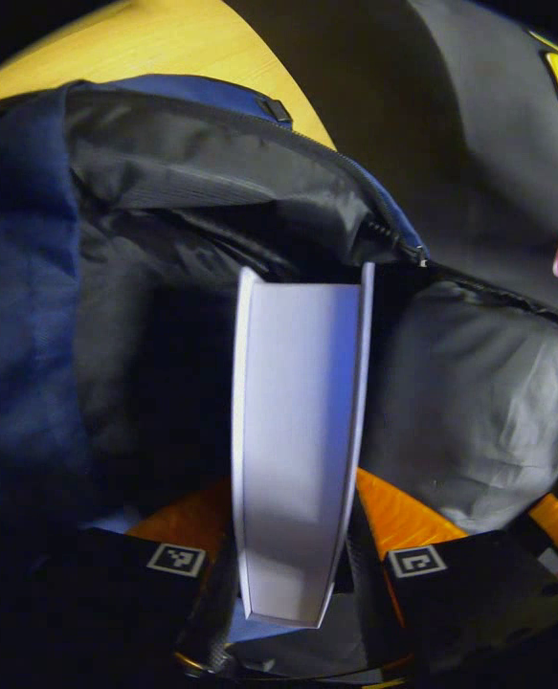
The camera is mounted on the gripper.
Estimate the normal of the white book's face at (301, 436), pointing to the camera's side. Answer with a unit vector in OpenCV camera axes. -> x=-0.14, y=-0.01, z=-0.99
